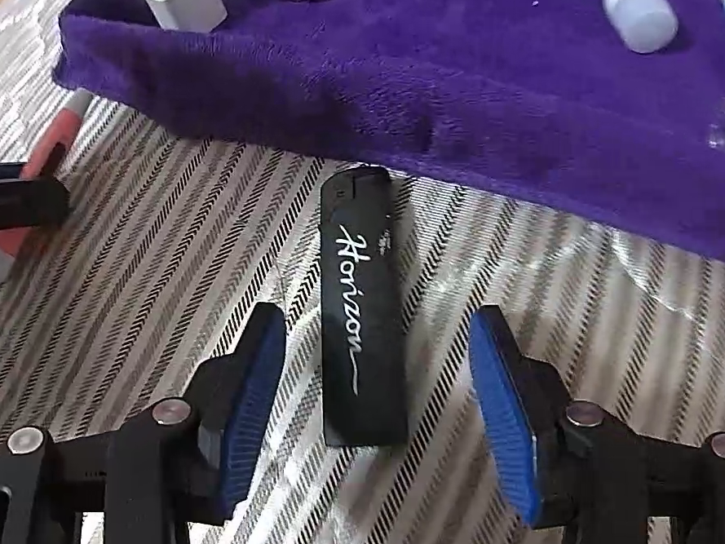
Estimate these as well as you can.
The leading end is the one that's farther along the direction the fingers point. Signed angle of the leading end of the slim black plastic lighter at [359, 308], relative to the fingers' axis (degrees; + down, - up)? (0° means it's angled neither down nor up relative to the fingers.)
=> -44
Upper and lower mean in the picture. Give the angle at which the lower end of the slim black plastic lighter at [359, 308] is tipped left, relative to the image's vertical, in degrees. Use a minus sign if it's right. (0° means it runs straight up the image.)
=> 0
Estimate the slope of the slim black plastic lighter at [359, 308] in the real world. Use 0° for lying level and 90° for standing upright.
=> 1°
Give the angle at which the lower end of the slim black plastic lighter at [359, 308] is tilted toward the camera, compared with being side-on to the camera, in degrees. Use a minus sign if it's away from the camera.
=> 19
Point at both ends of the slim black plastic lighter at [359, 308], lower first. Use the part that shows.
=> [358, 449] and [360, 165]
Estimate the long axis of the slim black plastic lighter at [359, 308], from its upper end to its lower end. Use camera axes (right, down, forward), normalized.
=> [-0.01, 0.93, -0.37]
